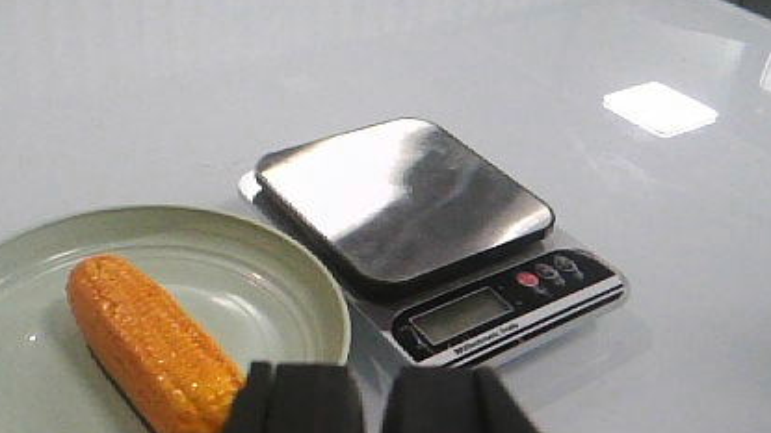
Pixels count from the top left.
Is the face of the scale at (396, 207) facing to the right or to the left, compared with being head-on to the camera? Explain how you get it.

Normal (right, down, forward): (0.11, -0.82, -0.57)
Result: To the right.

